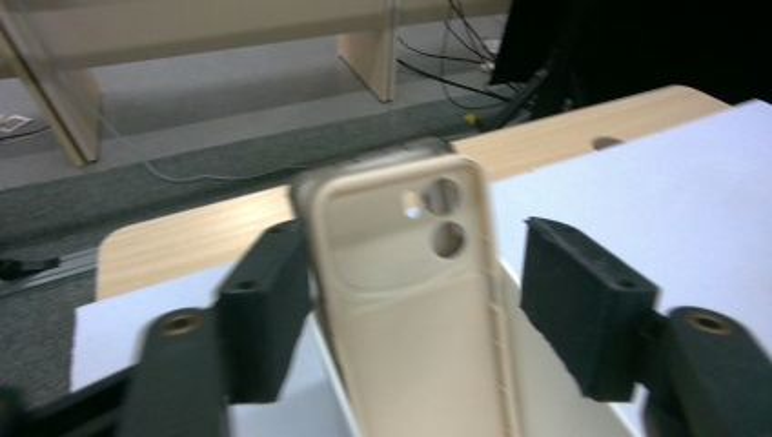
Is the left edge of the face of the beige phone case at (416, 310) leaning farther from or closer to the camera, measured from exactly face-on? closer
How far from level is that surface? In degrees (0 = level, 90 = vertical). 53 degrees
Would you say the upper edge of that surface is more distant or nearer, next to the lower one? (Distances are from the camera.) nearer
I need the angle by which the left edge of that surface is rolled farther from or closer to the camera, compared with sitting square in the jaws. 15 degrees closer
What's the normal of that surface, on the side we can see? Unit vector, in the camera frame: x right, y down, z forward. (0.26, 0.14, -0.96)
